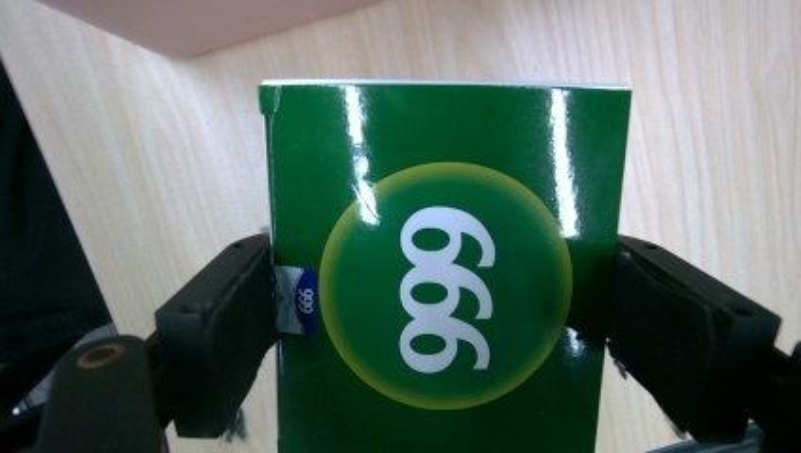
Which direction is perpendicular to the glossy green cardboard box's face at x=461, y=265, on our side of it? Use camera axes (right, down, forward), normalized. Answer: (-0.03, 0.16, -0.99)
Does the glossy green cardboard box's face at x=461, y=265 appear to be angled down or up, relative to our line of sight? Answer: down
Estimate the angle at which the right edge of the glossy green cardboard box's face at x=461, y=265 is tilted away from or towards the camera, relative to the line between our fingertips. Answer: 2 degrees towards
